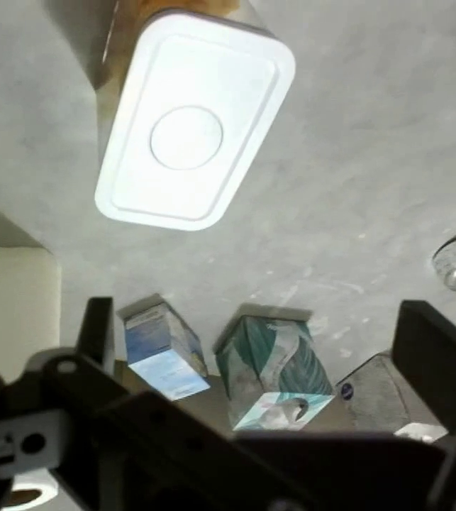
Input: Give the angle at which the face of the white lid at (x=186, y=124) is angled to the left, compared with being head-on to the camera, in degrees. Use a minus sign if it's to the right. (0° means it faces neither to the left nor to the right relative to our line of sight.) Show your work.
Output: Normal (right, down, forward): [0.19, 0.71, -0.68]
Result: -9
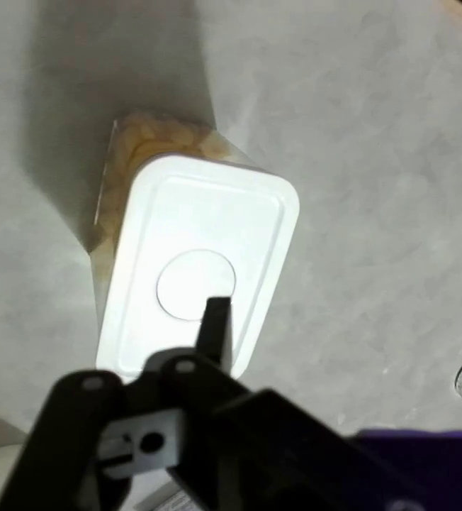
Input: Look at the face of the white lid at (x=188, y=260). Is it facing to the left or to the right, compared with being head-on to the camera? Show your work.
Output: Normal (right, down, forward): [0.28, 0.44, -0.85]
Result: Right.
